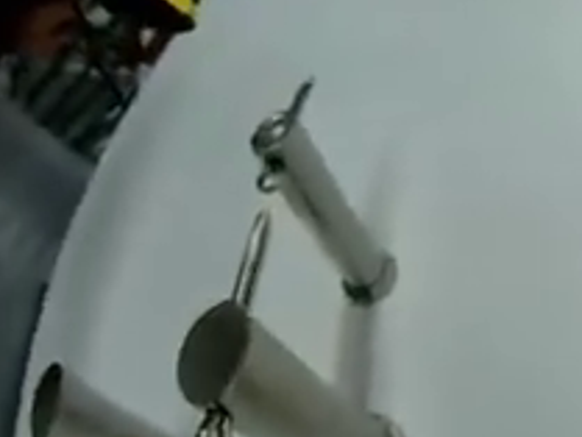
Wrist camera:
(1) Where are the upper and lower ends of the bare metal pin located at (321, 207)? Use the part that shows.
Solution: (262, 117) and (386, 295)
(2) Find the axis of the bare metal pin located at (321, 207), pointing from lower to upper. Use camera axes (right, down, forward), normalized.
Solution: [-0.52, -0.60, -0.61]
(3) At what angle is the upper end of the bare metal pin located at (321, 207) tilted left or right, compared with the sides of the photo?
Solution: 35° left
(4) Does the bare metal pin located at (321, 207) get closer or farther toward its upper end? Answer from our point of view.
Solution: closer
